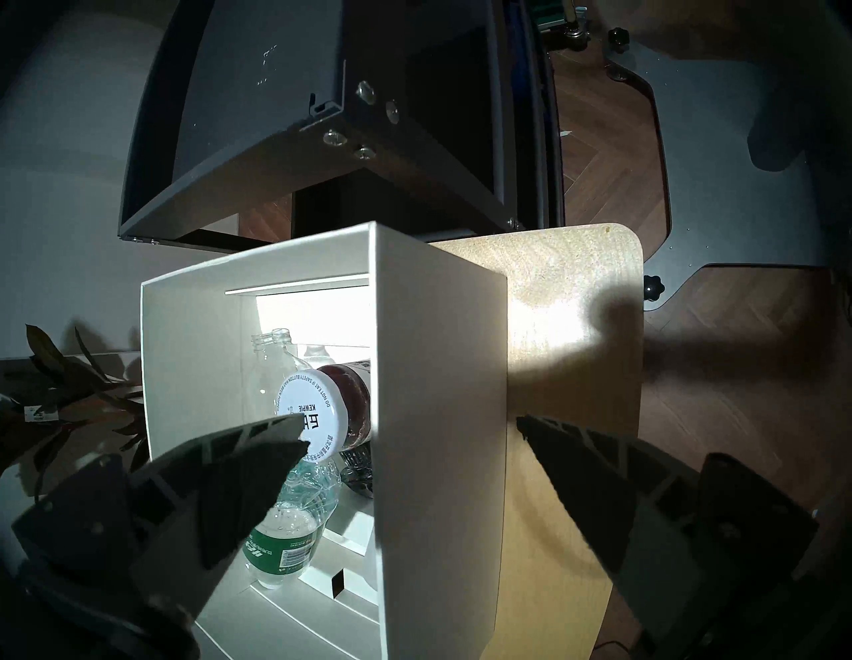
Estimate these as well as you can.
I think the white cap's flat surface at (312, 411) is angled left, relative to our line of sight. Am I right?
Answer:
yes
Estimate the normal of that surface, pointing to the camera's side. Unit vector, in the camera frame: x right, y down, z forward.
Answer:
(-0.48, 0.02, -0.88)
